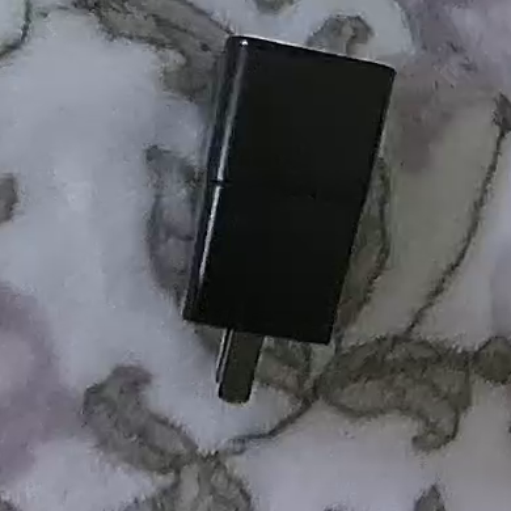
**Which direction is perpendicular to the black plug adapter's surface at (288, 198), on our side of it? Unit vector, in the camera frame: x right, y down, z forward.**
[0.14, 0.13, -0.98]

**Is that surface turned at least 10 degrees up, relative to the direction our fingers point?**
yes

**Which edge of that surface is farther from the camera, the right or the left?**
the right edge

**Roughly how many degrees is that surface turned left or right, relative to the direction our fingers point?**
6 degrees right

